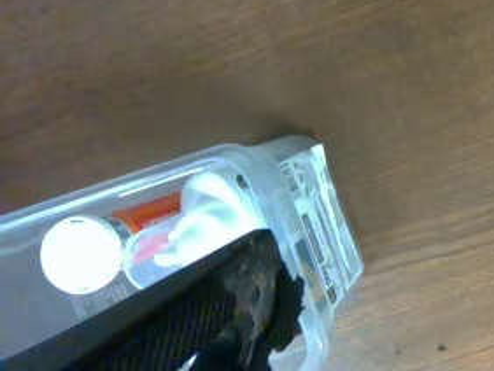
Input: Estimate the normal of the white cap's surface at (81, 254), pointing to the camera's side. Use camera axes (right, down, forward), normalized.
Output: [-0.49, 0.22, -0.85]
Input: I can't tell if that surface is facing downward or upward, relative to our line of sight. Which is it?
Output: downward
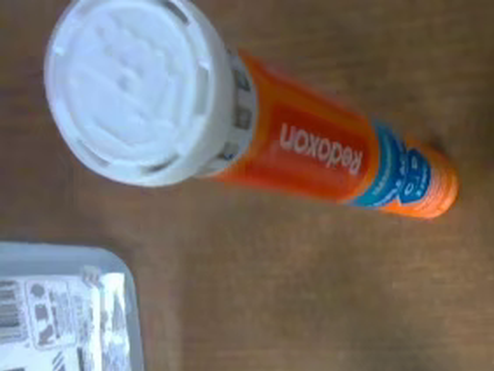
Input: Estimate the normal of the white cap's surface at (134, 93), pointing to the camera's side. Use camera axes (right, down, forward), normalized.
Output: [-0.57, -0.11, -0.81]
